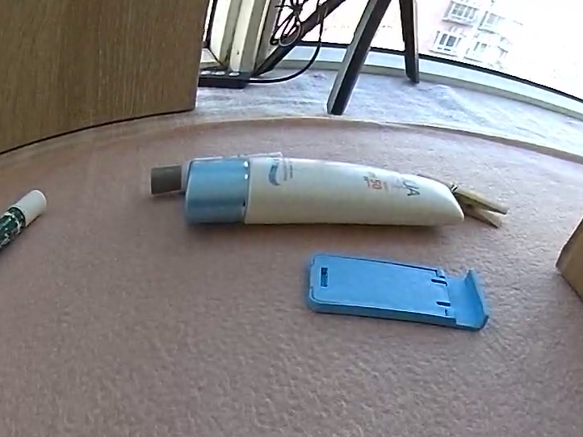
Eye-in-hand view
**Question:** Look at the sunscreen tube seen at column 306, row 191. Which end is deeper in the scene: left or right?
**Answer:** the right end

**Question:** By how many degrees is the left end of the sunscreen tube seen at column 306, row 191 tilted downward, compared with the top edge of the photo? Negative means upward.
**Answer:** -3

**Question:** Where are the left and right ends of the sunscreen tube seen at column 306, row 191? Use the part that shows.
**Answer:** column 148, row 193 and column 464, row 211

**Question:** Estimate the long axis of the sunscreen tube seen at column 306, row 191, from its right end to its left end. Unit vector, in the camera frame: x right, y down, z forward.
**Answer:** x=-0.98, y=-0.08, z=-0.16

